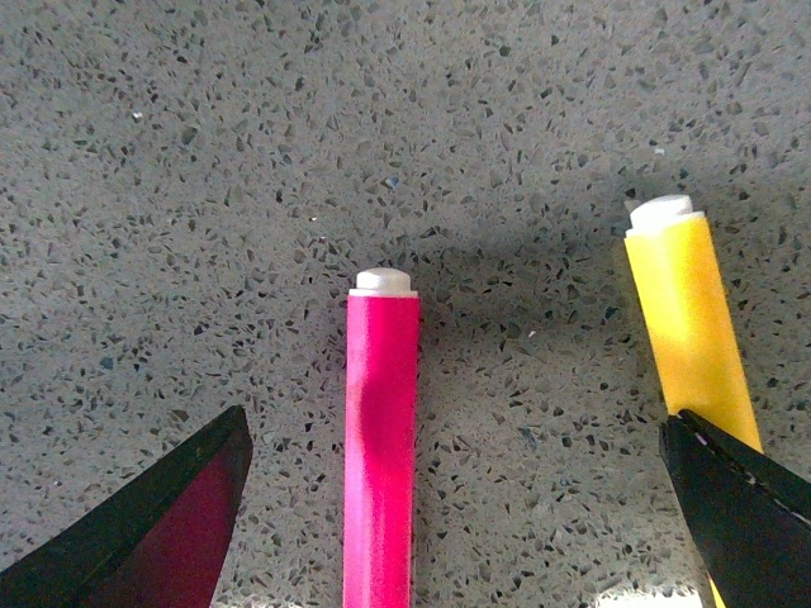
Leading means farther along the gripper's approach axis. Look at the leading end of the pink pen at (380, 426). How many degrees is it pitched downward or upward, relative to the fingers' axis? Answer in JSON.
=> {"direction": "up", "degrees": 63}
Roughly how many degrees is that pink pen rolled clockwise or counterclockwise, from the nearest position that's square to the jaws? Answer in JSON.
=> {"direction": "none", "degrees": 0}
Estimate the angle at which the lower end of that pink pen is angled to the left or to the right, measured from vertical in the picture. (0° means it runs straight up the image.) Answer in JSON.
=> {"direction": "left", "degrees": 1}
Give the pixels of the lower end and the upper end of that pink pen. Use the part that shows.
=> (376, 607) and (383, 268)
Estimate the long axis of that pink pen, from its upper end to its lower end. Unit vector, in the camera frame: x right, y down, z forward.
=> (-0.02, 1.00, 0.04)
